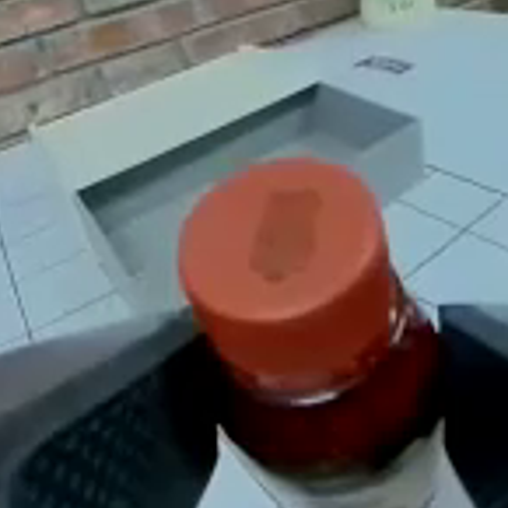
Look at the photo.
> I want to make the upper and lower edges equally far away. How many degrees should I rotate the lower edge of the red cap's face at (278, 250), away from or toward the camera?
turn it 32 degrees away from the camera
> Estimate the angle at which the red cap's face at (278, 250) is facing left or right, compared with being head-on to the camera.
16 degrees left
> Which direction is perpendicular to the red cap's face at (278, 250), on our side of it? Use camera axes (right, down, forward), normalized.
[-0.27, -0.52, -0.81]
